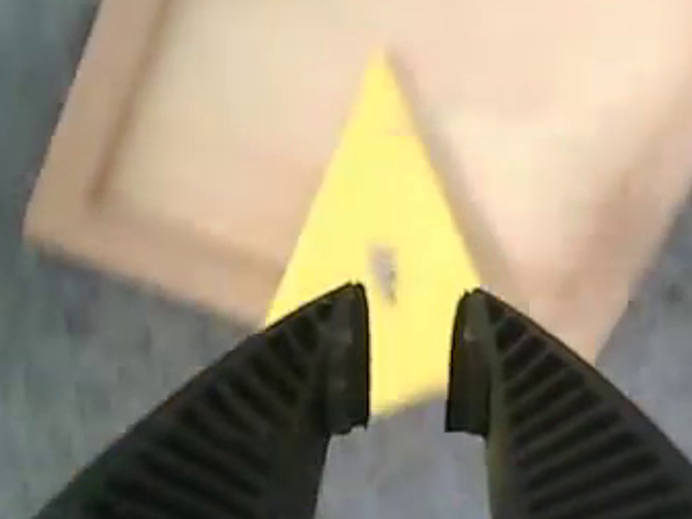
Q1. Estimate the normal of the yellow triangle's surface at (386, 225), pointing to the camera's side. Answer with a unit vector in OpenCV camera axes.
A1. [-0.07, 0.29, -0.96]

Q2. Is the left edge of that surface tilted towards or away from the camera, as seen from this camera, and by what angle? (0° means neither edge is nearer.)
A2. Away from the camera by 2 deg

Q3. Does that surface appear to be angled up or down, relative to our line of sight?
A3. Down

